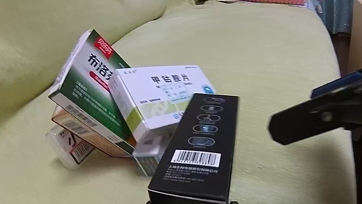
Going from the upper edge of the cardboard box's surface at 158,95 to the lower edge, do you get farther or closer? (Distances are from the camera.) Closer
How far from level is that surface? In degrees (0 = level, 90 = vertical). 39 degrees
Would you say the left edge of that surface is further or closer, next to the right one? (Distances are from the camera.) Closer
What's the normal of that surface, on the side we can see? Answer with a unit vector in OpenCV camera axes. x=0.46, y=-0.61, z=-0.64
